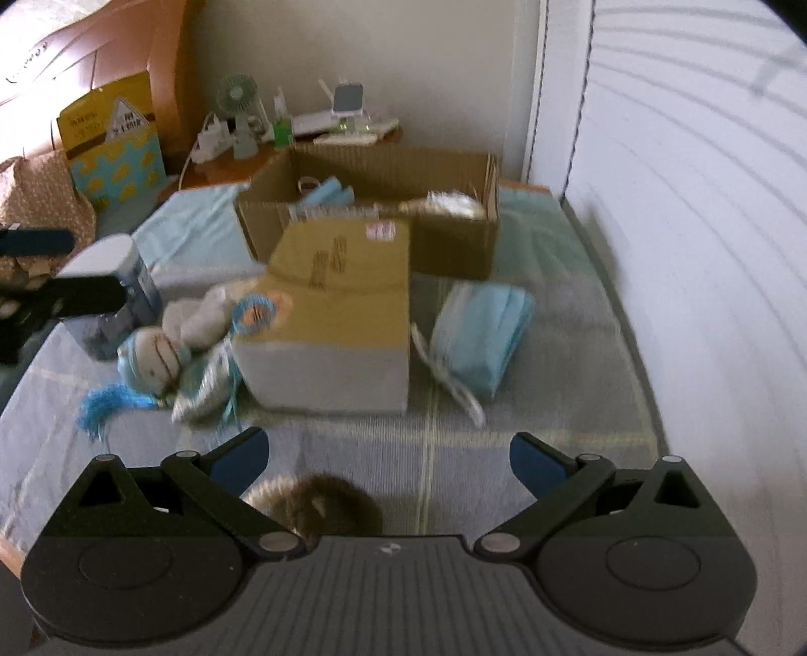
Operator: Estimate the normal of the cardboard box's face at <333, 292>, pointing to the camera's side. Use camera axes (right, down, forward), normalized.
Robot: x=0.02, y=-0.70, z=-0.72
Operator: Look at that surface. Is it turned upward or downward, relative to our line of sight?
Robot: Upward
